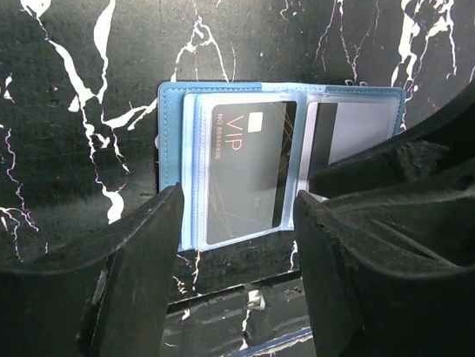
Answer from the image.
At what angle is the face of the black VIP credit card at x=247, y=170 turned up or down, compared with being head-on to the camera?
Down by 26°

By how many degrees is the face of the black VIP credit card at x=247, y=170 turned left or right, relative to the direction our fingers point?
Right by 29°

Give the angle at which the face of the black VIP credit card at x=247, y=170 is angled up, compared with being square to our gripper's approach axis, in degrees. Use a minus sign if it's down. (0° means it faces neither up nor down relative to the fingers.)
27

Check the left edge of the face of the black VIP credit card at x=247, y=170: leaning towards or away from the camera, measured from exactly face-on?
Towards the camera

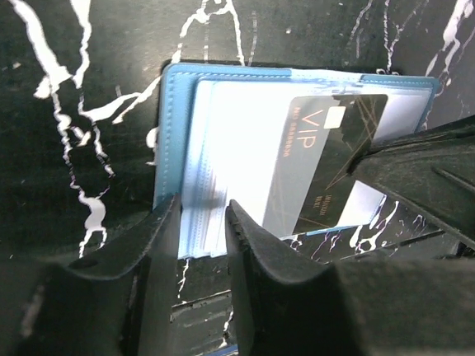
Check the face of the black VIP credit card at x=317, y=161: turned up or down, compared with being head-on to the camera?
Down

